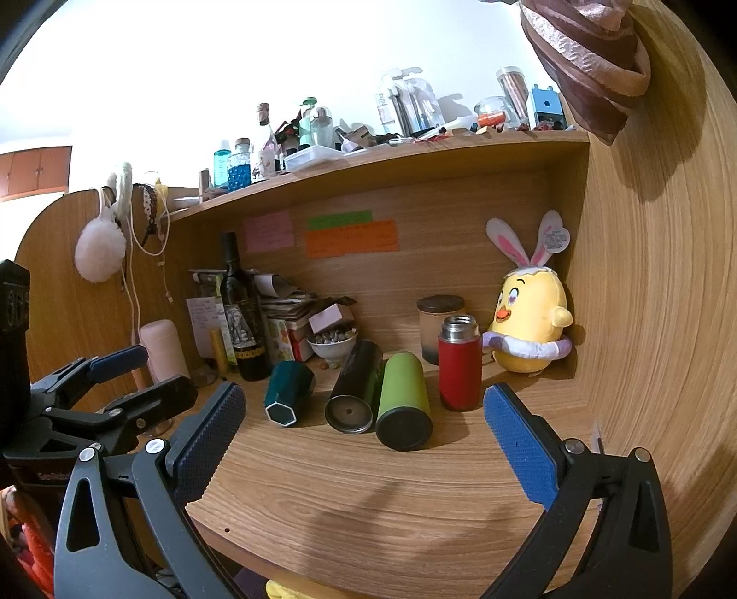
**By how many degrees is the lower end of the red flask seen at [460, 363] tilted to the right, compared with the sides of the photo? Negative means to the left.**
0

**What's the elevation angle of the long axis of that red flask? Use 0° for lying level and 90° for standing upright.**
86°

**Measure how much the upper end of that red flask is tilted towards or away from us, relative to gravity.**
Away by 4°

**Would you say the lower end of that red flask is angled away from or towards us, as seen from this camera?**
Away

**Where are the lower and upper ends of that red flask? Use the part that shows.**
[459, 411] and [459, 314]

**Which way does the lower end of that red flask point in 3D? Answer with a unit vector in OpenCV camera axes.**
(0.10, 0.98, 0.15)

